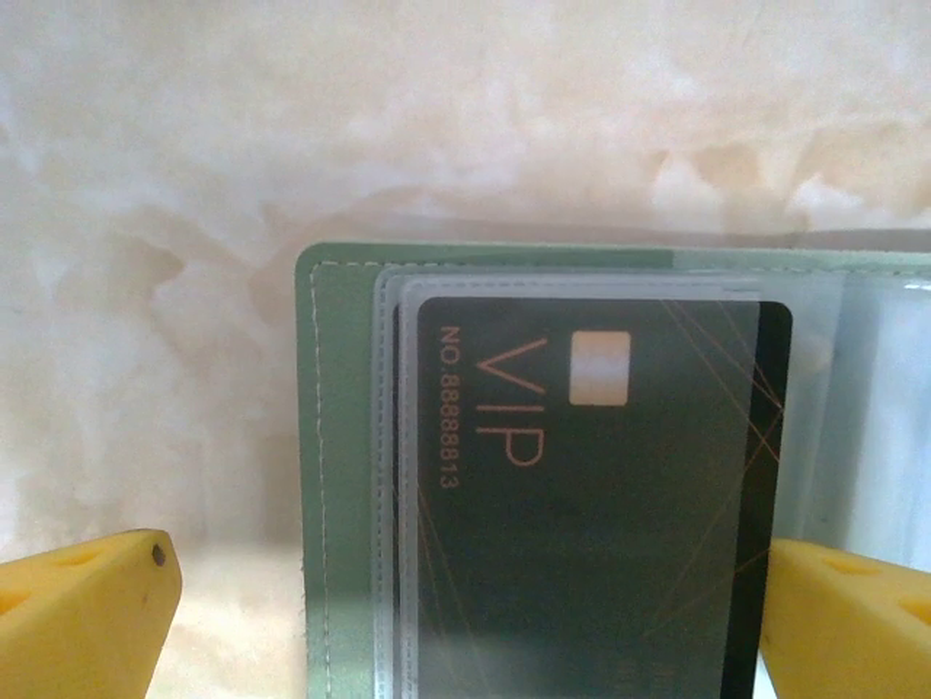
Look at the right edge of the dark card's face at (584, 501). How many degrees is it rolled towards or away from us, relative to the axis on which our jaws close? 1 degree away
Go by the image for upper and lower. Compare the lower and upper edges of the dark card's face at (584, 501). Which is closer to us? Upper
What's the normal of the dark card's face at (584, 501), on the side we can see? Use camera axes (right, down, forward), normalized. (0.03, 0.14, -0.99)
